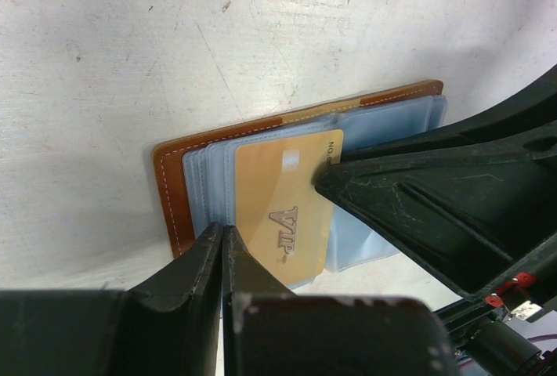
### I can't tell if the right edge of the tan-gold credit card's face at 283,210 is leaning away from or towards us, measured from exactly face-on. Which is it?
away

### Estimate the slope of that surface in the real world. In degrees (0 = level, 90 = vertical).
6 deg

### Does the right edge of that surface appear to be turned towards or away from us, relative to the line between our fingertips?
away

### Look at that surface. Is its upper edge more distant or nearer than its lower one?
nearer

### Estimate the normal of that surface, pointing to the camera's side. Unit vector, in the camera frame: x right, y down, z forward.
x=0.50, y=0.39, z=-0.77

